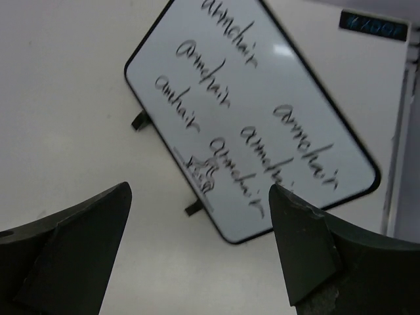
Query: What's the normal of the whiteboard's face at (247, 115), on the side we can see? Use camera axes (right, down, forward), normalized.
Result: x=-0.54, y=0.24, z=-0.81
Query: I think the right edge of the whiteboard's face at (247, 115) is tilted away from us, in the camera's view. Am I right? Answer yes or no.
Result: No.
